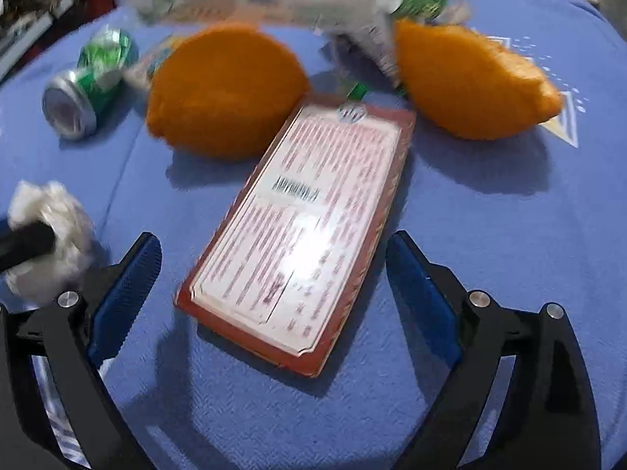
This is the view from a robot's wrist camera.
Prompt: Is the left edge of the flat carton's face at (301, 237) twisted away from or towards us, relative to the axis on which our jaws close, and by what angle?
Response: Away by 12 degrees.

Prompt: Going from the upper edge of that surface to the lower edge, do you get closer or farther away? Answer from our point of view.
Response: Closer.

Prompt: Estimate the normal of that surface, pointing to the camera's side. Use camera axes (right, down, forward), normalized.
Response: (-0.09, -0.39, -0.92)

